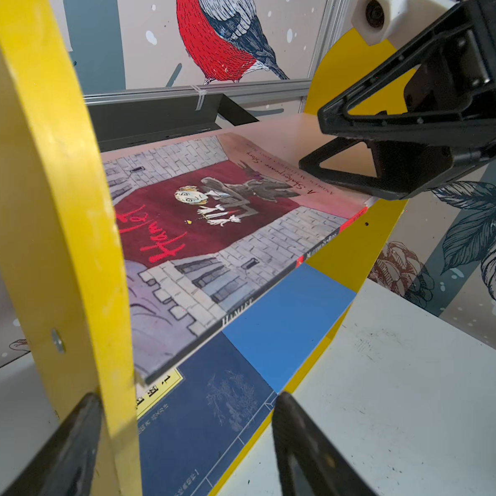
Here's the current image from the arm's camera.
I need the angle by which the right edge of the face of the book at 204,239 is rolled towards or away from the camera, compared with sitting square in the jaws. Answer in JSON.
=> {"direction": "away", "degrees": 8}
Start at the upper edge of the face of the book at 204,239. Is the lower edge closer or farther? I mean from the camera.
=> Closer.
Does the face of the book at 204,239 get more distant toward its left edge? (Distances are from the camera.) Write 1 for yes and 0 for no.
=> 0
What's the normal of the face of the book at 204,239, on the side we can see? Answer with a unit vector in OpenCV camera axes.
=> [0.28, -0.76, -0.59]
